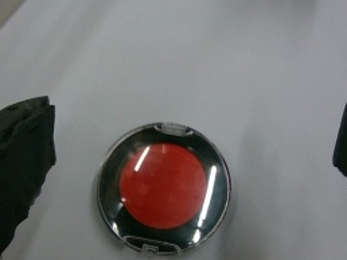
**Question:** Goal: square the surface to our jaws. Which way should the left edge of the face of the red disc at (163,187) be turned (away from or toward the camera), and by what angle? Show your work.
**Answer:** Normal (right, down, forward): x=0.03, y=-0.47, z=-0.88
Line between the fingertips: x=1.00, y=0.00, z=0.02
Result: turn it away from the camera by 1°

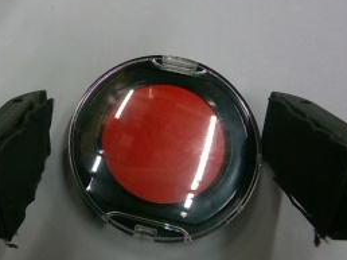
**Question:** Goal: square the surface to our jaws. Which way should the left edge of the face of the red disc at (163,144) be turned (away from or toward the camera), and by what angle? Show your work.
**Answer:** Normal (right, down, forward): x=0.15, y=-0.30, z=-0.94
Line between the fingertips: x=0.99, y=-0.01, z=0.15
Result: turn it away from the camera by 1°

